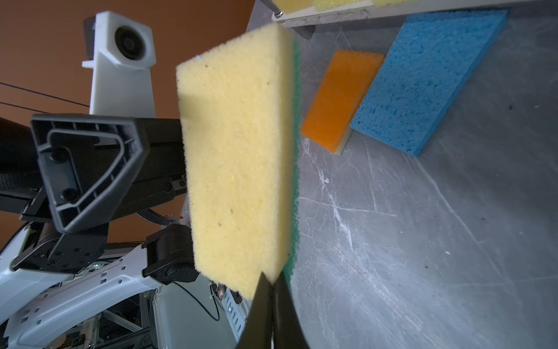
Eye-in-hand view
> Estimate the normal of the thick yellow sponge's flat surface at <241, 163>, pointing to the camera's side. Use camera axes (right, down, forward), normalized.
(-0.55, 0.14, -0.82)
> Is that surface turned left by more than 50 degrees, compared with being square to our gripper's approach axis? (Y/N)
N
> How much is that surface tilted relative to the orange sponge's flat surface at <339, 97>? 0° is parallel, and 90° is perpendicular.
19 degrees
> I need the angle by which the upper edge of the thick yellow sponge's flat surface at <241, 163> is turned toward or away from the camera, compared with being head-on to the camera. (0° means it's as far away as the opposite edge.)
8 degrees toward the camera
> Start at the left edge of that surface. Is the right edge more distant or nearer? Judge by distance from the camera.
nearer
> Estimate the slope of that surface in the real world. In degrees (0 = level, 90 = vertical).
20 degrees
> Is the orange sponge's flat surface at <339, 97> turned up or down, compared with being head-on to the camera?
up
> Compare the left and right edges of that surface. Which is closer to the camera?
the right edge
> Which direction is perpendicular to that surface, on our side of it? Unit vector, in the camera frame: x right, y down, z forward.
(-0.71, -0.11, -0.70)
